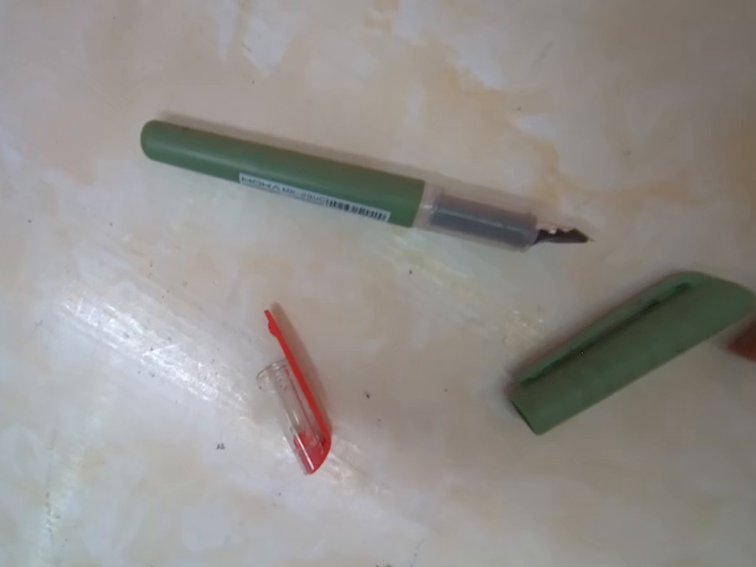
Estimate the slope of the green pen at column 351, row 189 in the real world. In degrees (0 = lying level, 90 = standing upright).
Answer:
1 degree.
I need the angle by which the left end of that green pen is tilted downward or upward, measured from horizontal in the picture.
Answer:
14 degrees upward.
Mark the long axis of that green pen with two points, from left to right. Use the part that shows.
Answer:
column 140, row 137 and column 585, row 246
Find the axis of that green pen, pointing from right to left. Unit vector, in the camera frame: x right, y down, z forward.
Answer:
[-0.96, -0.26, -0.10]
